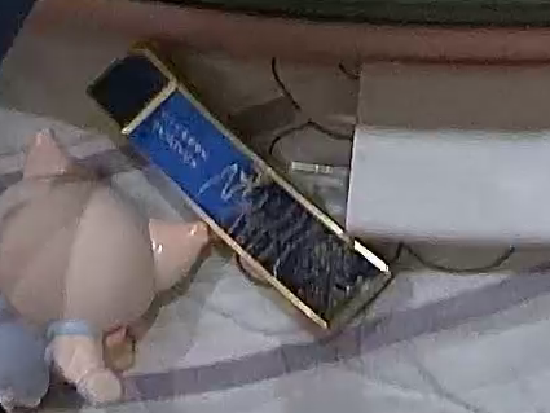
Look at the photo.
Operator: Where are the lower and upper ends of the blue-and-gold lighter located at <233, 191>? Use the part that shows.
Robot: <362, 311> and <115, 60>
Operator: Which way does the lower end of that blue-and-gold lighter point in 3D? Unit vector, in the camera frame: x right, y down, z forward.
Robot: (0.67, 0.71, -0.19)
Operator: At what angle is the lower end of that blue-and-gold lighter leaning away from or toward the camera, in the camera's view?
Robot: 14° toward.
